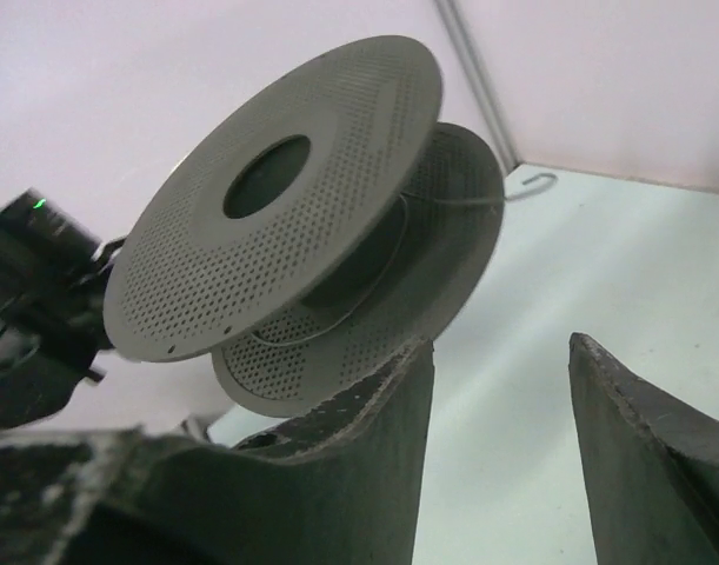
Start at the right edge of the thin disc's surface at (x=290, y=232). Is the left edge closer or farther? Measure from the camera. Farther.
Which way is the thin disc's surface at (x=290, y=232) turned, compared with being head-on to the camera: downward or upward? Up.
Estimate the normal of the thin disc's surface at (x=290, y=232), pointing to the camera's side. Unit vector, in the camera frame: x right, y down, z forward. (-0.62, -0.51, -0.60)
